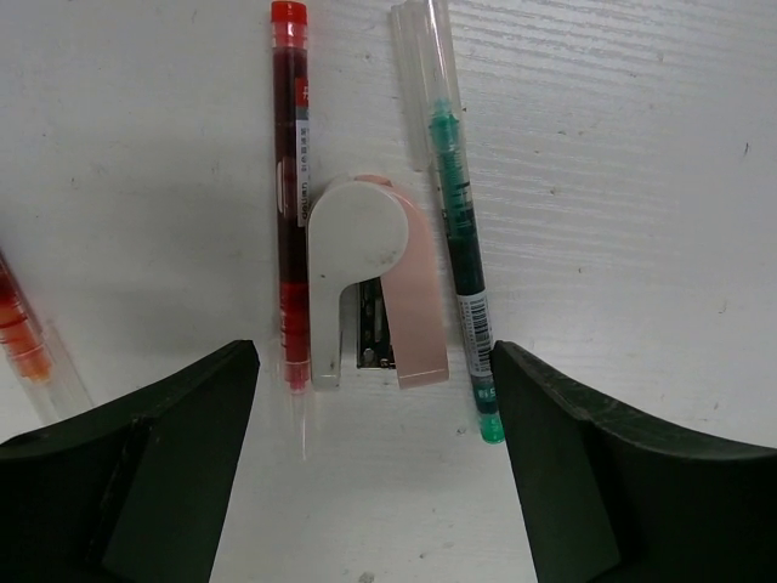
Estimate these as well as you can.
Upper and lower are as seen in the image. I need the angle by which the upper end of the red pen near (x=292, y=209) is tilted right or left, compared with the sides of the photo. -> left by 1°
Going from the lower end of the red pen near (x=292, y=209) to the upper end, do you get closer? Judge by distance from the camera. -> yes
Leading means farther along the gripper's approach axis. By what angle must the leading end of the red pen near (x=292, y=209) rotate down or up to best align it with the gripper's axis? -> turn it down by 58°
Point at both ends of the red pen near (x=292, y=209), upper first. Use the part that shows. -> (x=289, y=2) and (x=296, y=390)
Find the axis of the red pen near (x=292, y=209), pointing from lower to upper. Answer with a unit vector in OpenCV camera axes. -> x=0.04, y=-0.95, z=-0.31
